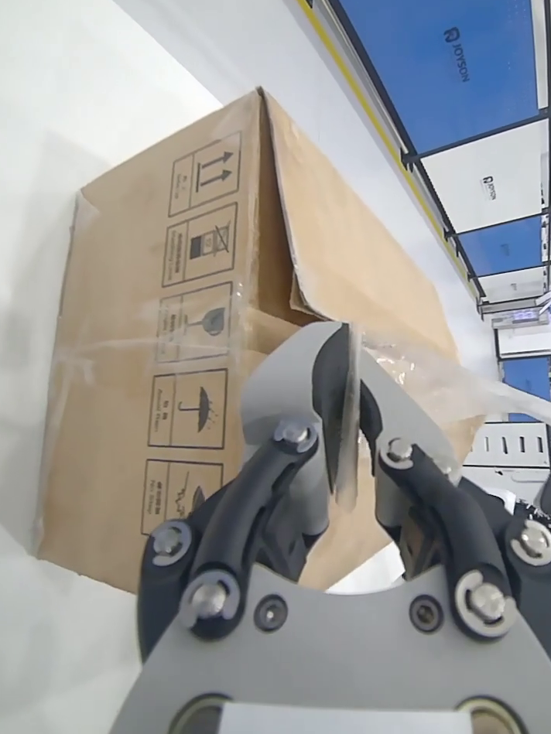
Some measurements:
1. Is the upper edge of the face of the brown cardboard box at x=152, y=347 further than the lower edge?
yes
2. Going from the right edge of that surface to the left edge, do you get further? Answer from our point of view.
yes
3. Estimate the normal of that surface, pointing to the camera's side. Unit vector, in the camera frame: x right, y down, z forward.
x=-0.60, y=-0.13, z=-0.79
